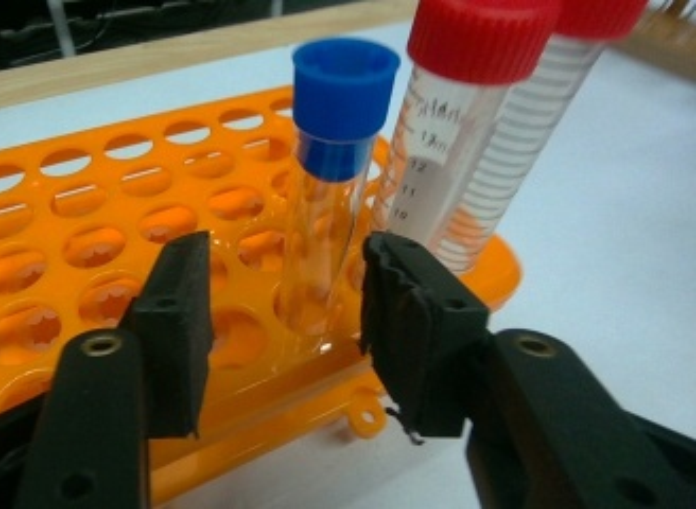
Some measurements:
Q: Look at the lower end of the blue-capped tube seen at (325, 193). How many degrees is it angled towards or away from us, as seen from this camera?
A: 47° away
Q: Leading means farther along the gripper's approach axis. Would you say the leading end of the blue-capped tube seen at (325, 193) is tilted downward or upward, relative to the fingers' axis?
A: down
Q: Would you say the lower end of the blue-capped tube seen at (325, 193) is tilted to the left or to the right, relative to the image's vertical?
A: left
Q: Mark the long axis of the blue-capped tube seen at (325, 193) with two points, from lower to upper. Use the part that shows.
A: (298, 333) and (355, 39)
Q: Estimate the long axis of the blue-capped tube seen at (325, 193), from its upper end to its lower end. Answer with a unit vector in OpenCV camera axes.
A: [-0.18, 0.64, 0.75]
